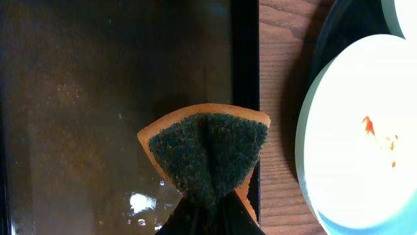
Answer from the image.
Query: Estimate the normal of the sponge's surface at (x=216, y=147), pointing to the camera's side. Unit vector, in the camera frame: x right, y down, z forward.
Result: [0.05, -0.25, -0.97]
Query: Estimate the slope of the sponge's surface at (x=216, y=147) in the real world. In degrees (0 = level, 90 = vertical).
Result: 20 deg
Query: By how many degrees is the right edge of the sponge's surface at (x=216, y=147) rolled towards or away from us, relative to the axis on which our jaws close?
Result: 3 deg away
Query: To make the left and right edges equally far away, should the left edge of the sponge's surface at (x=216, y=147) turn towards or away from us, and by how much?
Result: Turn it 5 deg away from us
